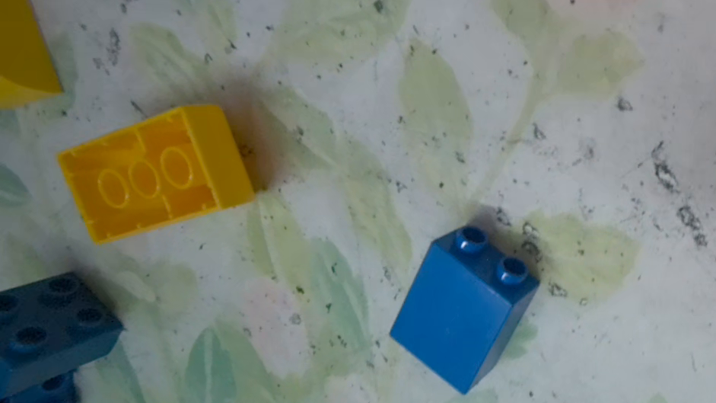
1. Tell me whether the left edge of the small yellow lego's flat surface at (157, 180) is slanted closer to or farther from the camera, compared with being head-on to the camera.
farther
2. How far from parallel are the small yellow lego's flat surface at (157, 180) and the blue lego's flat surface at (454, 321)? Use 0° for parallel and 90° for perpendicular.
2°
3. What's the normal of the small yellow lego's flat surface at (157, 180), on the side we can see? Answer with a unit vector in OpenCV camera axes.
(-0.72, 0.24, -0.65)
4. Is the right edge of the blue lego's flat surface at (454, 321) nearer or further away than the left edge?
nearer
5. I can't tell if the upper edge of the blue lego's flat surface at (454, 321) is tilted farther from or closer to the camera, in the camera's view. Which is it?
closer
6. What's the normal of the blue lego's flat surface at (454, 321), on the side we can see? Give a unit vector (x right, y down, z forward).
(-0.70, 0.25, -0.67)
